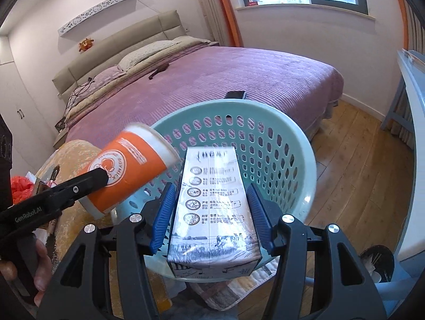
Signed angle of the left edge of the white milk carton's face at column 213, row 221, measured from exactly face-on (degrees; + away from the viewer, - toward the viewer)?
-2

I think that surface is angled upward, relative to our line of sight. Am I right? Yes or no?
Yes

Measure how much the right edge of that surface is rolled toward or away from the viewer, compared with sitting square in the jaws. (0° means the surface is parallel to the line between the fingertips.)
Away by 1°

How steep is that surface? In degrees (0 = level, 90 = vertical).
21°

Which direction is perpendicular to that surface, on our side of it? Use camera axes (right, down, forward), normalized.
[0.02, -0.81, -0.58]

